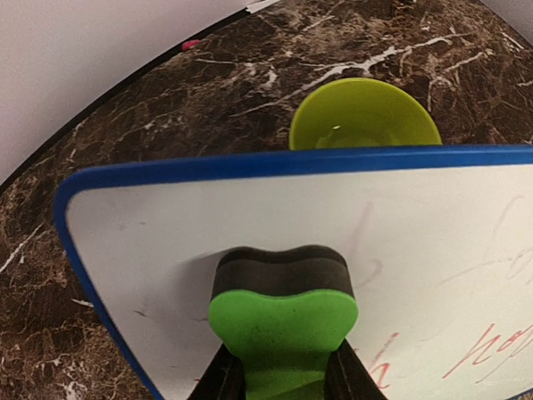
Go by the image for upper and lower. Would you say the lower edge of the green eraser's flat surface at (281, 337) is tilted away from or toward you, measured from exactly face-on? Away
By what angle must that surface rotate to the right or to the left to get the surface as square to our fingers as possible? Turn it left by 1°
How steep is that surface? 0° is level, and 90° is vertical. 37°
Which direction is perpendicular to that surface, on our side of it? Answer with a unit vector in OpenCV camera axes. (-0.02, 0.35, -0.94)
